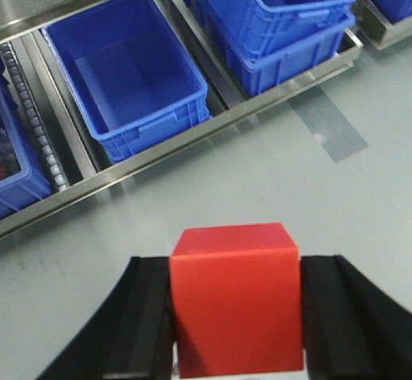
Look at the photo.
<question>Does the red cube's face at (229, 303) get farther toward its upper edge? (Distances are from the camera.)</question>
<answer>nope</answer>
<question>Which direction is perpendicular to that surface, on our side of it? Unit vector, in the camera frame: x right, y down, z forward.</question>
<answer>x=0.01, y=0.27, z=-0.96</answer>
